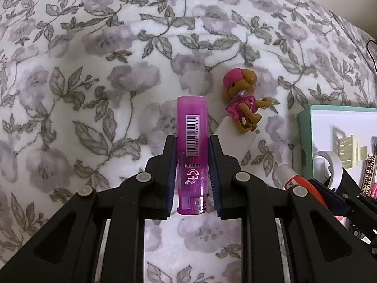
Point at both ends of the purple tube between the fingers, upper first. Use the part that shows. 191,96 and 192,214
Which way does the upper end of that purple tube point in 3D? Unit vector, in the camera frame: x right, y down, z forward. [0.00, -1.00, -0.09]
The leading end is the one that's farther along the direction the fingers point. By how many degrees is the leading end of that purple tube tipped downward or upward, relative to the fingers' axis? upward by 65 degrees
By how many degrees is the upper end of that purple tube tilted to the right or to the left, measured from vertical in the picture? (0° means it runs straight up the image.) 0 degrees
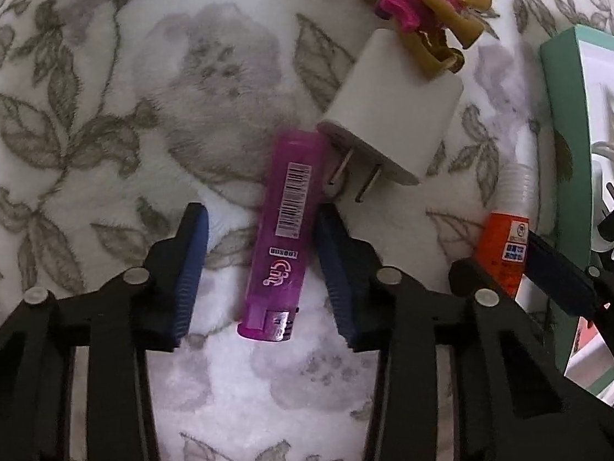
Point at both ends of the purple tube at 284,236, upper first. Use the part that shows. 305,130 and 260,341
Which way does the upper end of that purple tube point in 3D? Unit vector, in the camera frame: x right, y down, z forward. [0.20, -0.98, -0.10]
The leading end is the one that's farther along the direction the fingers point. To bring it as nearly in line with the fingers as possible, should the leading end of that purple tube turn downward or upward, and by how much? turn it downward by 65 degrees
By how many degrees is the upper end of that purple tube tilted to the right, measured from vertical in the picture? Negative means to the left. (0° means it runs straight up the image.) 12
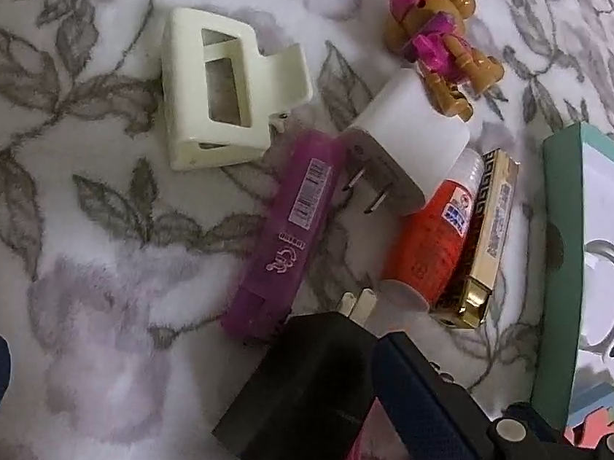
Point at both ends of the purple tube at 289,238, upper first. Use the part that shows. 325,133 and 249,342
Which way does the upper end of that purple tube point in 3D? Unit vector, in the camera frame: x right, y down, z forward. [0.32, -0.90, 0.30]
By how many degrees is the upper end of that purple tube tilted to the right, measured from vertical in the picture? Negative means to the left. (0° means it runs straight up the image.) 20
